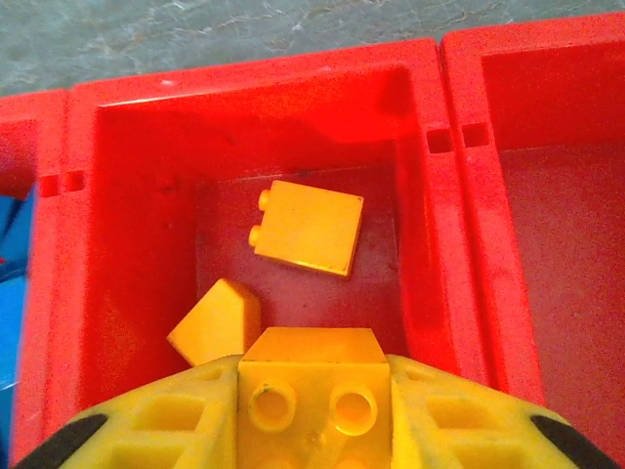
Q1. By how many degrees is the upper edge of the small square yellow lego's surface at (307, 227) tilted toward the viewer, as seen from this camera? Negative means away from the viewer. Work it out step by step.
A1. Normal (right, down, forward): (-0.11, -0.17, -0.98)
Result: -11

